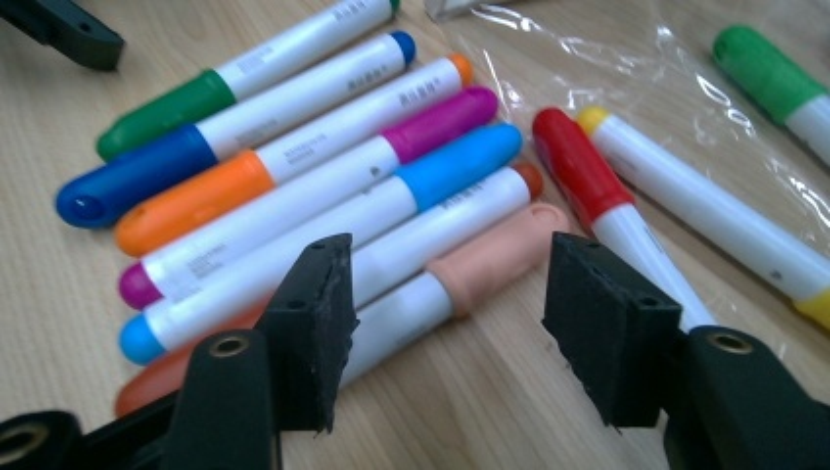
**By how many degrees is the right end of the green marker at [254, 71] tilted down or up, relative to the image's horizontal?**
Up by 26°

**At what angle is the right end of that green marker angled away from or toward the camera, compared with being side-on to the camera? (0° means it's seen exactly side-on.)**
Away by 20°

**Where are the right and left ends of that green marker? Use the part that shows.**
[398, 1] and [95, 149]

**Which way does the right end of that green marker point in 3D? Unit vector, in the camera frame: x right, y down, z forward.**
(0.72, -0.57, 0.40)

